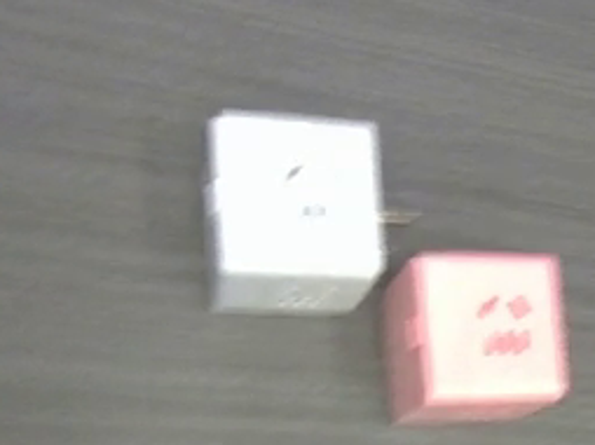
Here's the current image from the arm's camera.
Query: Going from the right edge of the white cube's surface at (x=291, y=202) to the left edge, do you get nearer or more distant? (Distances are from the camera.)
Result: nearer
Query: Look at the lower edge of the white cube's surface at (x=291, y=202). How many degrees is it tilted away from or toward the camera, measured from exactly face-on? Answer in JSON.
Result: {"direction": "toward", "degrees": 22}
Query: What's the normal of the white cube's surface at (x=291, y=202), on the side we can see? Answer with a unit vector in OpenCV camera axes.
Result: [0.18, -0.36, -0.92]
